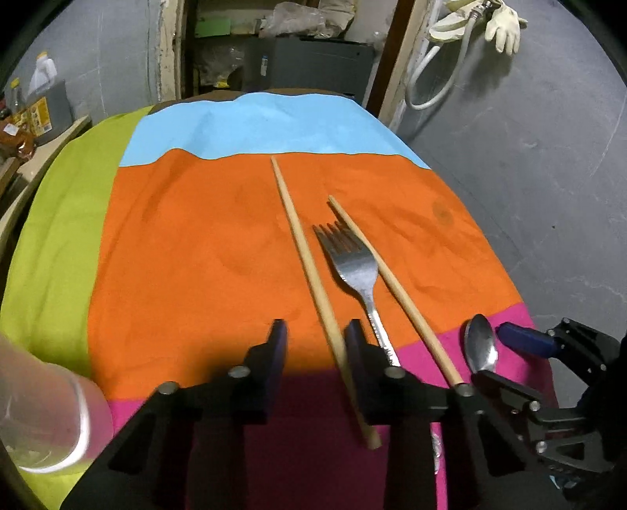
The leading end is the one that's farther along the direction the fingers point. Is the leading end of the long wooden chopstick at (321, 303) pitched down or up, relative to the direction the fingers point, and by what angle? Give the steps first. Ends: upper (272, 155); lower (372, 449)
Axis, lower to upper (right, down, forward): [-0.28, -0.80, 0.53]
Fingers: [-0.01, -0.23, 0.97]
Result: 43° up
